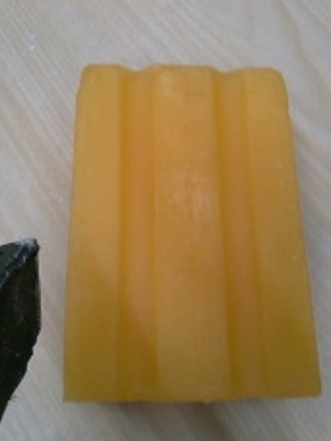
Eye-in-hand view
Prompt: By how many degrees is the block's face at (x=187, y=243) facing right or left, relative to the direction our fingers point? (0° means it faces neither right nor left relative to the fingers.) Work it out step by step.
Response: Normal (right, down, forward): x=0.08, y=-0.31, z=-0.95
Fingers: x=-0.04, y=-0.28, z=0.96
Result: Right by 3°

